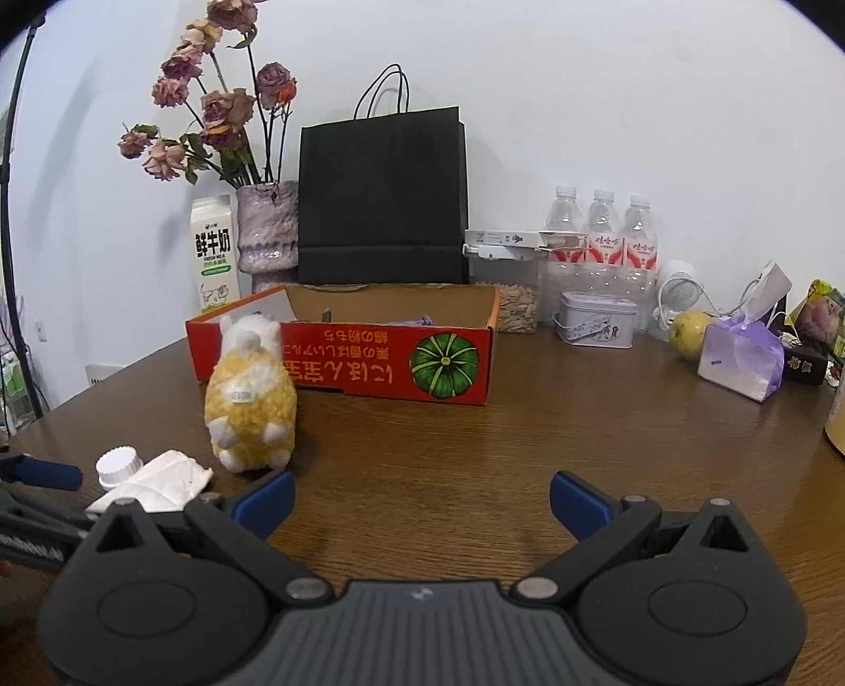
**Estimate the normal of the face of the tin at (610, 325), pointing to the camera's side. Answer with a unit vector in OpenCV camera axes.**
(-0.12, 0.25, -0.96)

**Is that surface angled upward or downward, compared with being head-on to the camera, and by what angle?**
13° downward

